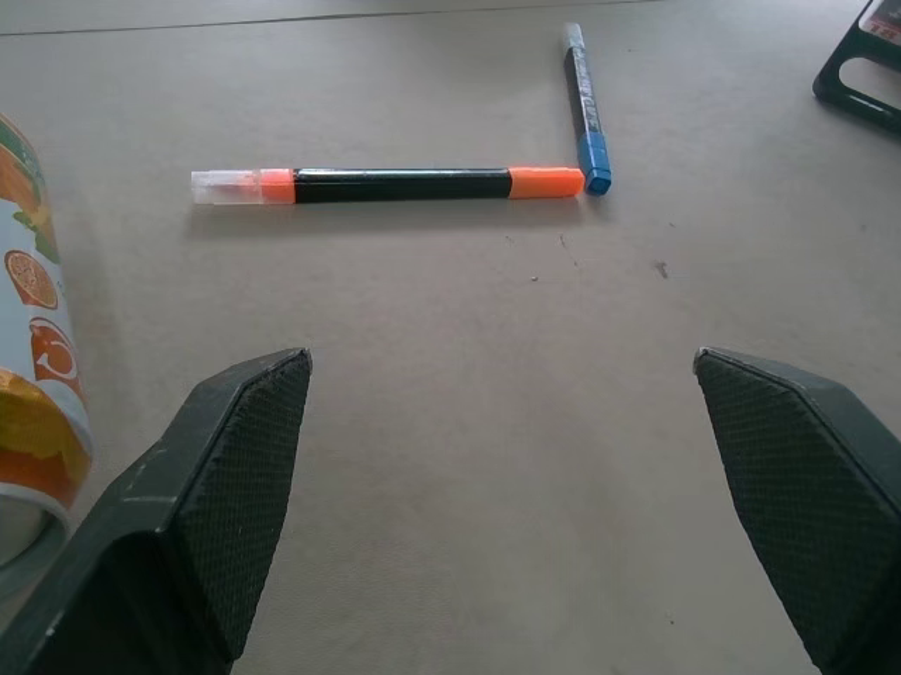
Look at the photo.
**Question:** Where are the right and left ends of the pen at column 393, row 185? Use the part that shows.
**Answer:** column 583, row 182 and column 191, row 188

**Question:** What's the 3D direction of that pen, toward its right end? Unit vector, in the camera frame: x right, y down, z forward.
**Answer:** [0.96, -0.08, 0.26]

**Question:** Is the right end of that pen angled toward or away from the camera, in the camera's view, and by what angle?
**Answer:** away from the camera by 11°

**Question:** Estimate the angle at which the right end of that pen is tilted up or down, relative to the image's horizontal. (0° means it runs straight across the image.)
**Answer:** up by 1°

